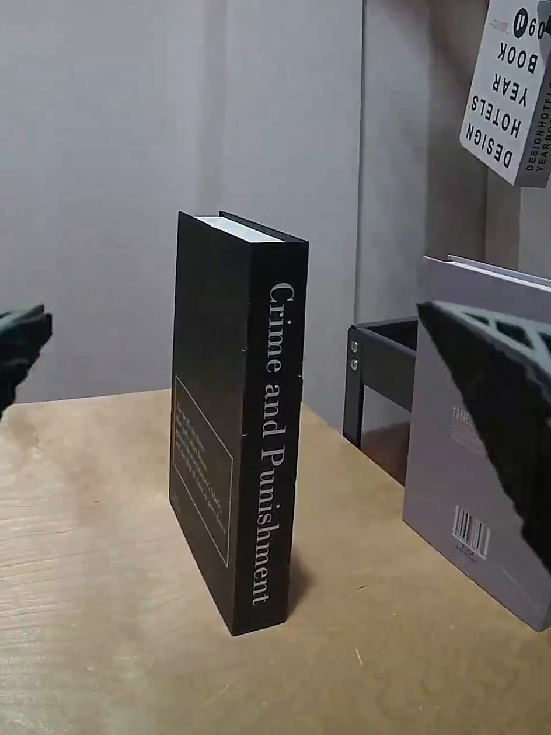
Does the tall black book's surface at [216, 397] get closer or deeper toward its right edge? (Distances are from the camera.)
Closer
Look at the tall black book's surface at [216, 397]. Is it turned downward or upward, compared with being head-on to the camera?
Downward
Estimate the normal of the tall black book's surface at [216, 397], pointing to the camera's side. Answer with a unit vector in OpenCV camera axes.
(-0.91, 0.11, -0.41)
